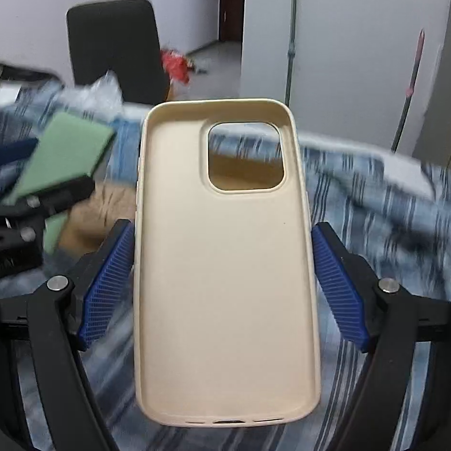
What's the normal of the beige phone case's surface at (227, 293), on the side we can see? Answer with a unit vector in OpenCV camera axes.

[-0.01, -0.31, -0.95]

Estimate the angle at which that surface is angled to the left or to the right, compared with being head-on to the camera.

0 degrees

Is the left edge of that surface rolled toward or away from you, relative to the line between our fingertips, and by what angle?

away by 2 degrees

